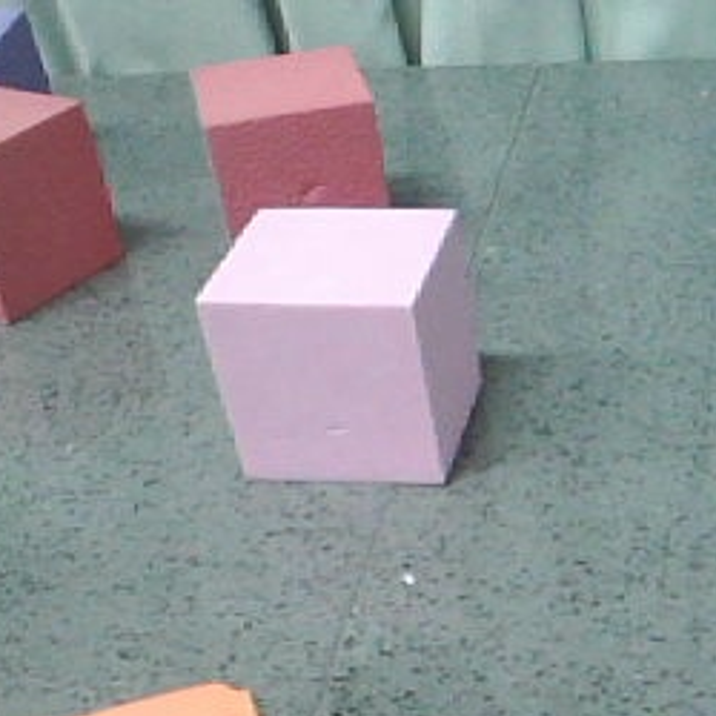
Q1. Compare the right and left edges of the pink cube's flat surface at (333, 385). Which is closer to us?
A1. the right edge

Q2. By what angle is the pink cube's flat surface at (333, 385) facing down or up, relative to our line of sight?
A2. 34 degrees down

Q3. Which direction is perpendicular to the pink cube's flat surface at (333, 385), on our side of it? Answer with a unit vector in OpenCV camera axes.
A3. [-0.27, 0.52, -0.81]

